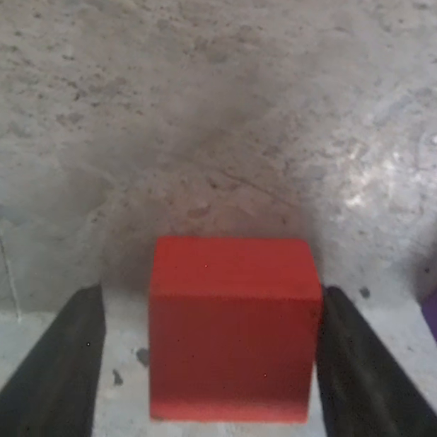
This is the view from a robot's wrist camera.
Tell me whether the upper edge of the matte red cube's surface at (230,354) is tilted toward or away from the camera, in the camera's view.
toward

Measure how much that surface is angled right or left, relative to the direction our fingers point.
0 degrees

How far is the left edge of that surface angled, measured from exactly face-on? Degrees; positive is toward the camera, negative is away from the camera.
4

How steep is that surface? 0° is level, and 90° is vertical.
4 degrees

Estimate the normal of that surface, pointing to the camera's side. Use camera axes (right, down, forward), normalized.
(0.04, 0.54, -0.84)

